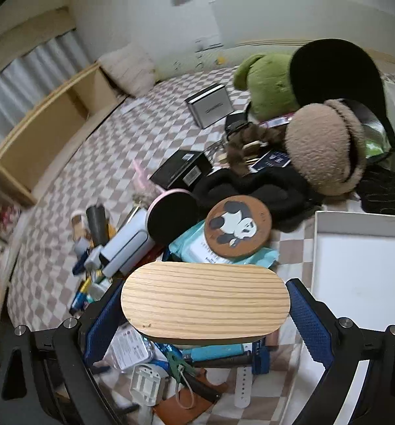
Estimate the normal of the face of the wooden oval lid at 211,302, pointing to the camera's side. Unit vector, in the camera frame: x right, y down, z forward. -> (0.06, -0.71, -0.70)
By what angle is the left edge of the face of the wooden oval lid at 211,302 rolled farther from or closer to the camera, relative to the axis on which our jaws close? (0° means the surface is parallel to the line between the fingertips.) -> 5 degrees closer.
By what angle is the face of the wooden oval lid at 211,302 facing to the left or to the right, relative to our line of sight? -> 7 degrees right.
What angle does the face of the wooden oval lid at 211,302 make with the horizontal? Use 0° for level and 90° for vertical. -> 23 degrees.
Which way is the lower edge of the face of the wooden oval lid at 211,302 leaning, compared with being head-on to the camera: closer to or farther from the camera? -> Closer.
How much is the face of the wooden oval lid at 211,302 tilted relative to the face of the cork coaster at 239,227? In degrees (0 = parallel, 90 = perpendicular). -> 29 degrees.
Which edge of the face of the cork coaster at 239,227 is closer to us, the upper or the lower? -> Lower.
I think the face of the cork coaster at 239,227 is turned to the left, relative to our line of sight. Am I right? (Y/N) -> Y
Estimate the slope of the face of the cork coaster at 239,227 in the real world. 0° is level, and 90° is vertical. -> 6 degrees.
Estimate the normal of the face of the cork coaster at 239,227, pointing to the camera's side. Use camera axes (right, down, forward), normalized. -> (-0.39, -0.49, -0.78)
